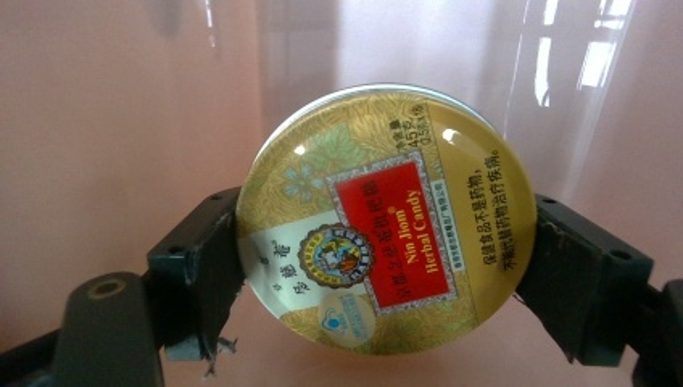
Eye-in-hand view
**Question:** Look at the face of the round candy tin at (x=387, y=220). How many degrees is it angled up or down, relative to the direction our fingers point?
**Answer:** 1° down

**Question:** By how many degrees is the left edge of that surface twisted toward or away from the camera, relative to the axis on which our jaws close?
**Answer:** 3° away

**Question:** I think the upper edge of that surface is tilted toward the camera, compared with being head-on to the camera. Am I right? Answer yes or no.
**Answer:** yes

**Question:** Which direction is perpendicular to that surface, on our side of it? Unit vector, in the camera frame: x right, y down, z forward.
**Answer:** (-0.04, 0.32, -0.95)

